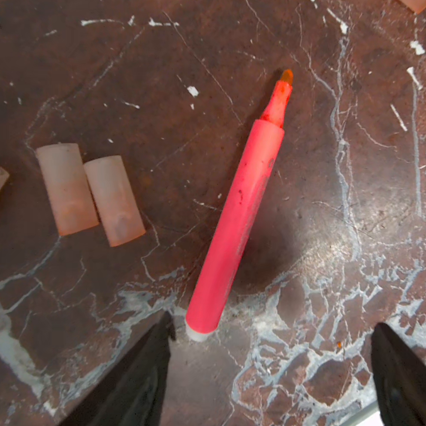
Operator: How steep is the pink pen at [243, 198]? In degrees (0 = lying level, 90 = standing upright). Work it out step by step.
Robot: Ends: upper [289, 70]; lower [193, 340]
Axis, lower to upper (right, down, forward): [0.34, -0.93, -0.15]
Up: [-0.07, 0.15, -0.99]
Result: 1 degree
